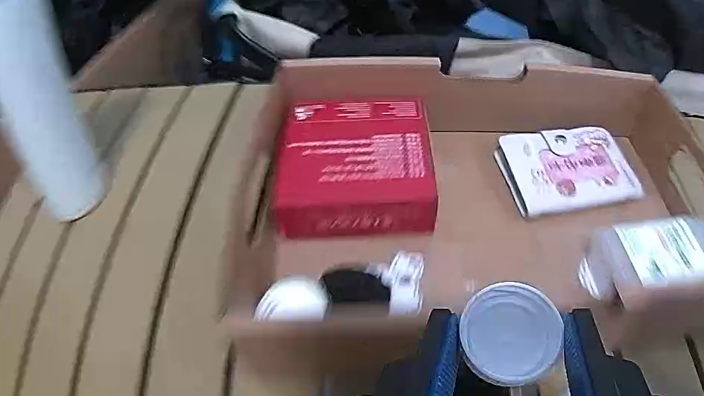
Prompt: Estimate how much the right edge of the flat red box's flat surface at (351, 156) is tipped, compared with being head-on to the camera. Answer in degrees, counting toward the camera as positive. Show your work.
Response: Normal (right, down, forward): (-0.07, -0.65, -0.76)
Result: 5

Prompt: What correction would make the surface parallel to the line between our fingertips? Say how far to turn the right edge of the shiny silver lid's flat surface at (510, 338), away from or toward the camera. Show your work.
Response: Normal (right, down, forward): (-0.22, -0.45, -0.87)
Line between the fingertips: (0.95, 0.00, -0.32)
Result: turn it toward the camera by 4°

